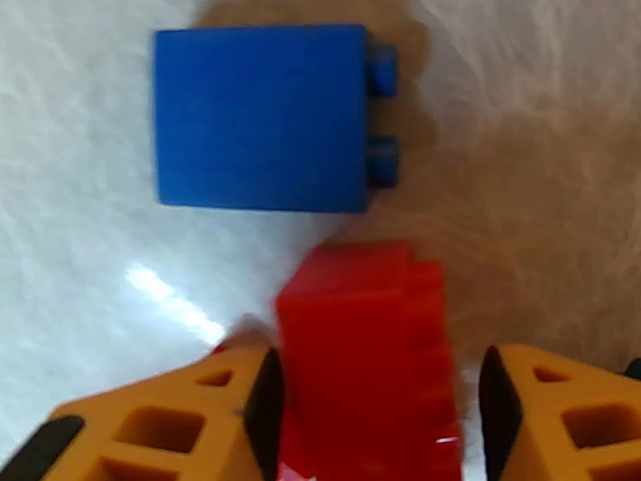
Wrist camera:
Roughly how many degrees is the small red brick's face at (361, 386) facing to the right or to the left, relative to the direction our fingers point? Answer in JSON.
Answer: {"direction": "left", "degrees": 4}
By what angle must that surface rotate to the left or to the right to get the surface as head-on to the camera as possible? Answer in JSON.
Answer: {"turn": "right", "degrees": 5}
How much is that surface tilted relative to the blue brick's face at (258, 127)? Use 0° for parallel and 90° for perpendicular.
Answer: 5°
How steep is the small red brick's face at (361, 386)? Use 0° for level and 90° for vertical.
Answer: 3°
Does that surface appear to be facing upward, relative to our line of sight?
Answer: No
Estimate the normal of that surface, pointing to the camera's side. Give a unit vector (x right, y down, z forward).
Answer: x=-0.14, y=0.28, z=-0.95
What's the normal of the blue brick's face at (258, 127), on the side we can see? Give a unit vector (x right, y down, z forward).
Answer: x=-0.21, y=0.24, z=-0.95
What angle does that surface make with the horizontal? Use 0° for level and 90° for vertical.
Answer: 1°
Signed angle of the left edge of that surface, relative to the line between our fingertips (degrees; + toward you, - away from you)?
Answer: -7
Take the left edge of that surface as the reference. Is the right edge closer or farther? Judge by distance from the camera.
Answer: Closer
